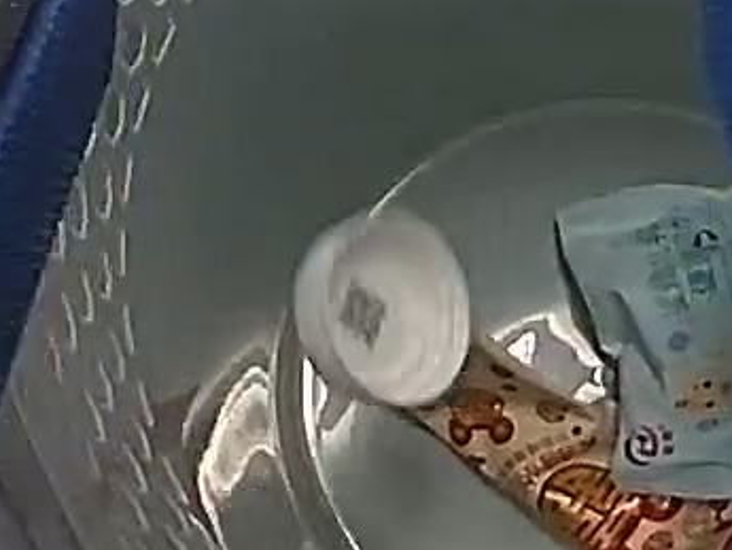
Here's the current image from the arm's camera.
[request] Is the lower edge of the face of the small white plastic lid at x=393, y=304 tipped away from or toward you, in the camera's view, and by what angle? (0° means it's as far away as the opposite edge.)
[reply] away by 1 deg
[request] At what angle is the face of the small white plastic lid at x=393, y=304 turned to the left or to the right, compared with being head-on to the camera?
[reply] right by 7 deg
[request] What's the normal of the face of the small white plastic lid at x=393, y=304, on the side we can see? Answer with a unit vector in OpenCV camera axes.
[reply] (0.11, 0.00, -0.99)
